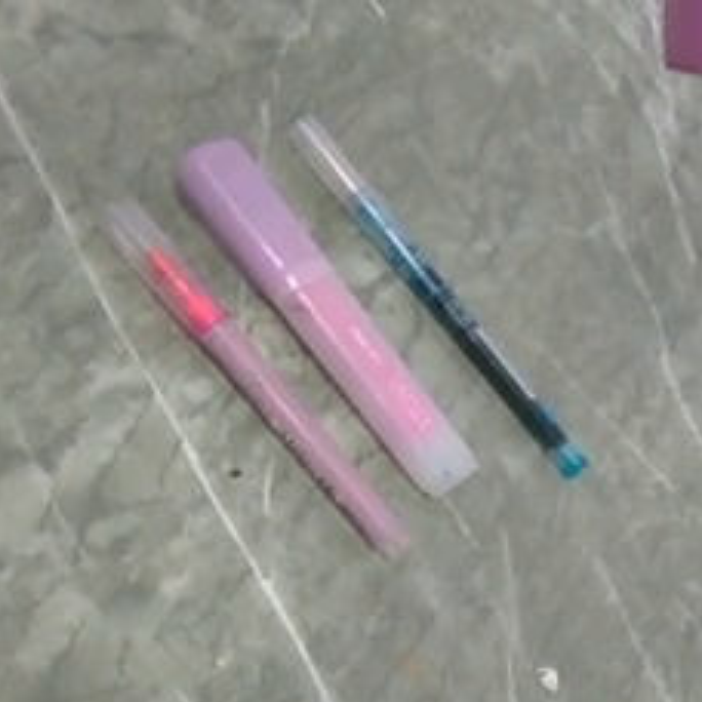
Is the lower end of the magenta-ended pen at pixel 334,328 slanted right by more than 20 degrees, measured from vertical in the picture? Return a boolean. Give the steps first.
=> Ends: lower 459,483; upper 190,148
Result: true
